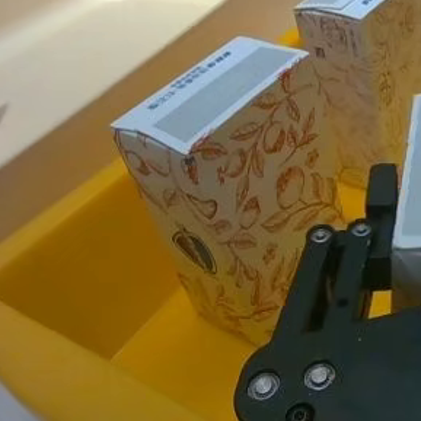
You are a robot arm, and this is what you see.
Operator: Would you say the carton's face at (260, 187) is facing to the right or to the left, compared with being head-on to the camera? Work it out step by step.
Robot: Normal (right, down, forward): x=0.70, y=0.31, z=-0.64
Result: to the right
